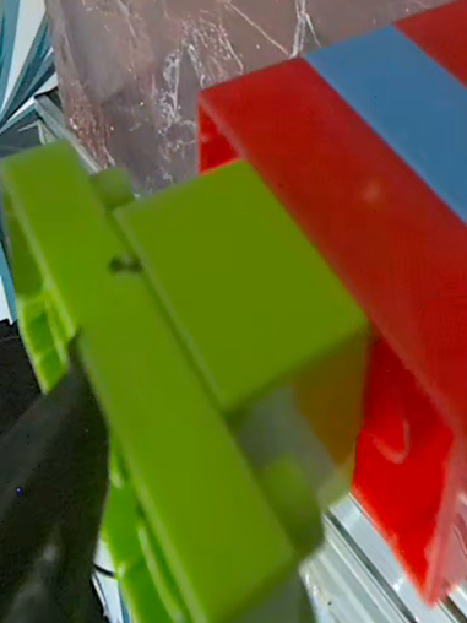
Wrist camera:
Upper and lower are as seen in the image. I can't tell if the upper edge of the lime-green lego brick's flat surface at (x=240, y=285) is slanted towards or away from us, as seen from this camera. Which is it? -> away
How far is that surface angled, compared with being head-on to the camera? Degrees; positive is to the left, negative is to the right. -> 1
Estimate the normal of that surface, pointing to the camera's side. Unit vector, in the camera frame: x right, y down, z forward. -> [-0.02, -0.62, -0.78]
